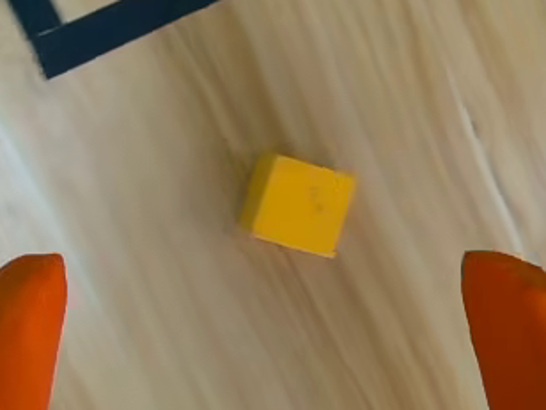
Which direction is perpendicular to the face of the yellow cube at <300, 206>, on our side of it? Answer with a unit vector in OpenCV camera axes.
[0.24, 0.09, -0.97]
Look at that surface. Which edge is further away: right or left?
Right
